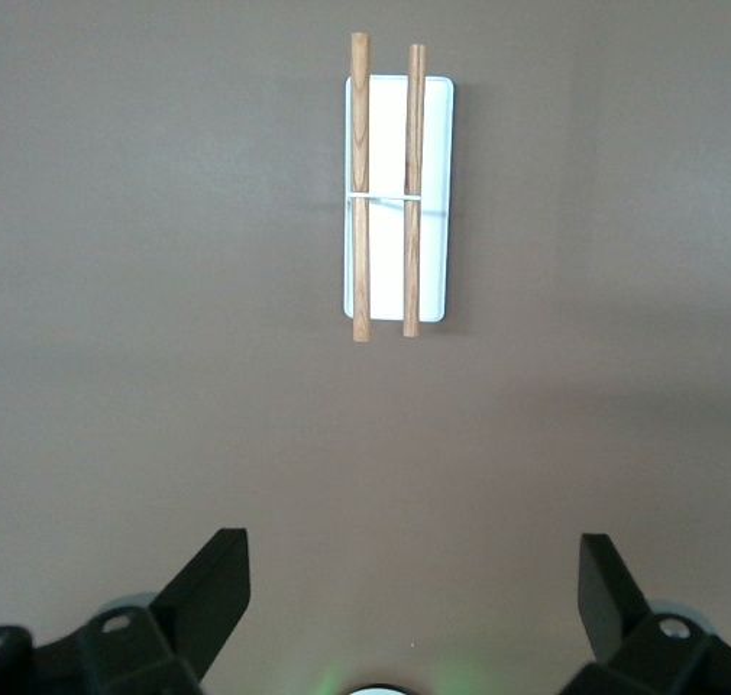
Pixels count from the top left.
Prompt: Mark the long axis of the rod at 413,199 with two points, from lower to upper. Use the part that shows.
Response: 410,336 and 416,44

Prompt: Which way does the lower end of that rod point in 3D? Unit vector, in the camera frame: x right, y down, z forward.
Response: x=0.00, y=0.98, z=0.19

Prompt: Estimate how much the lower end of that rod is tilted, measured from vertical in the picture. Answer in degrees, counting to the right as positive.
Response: -1

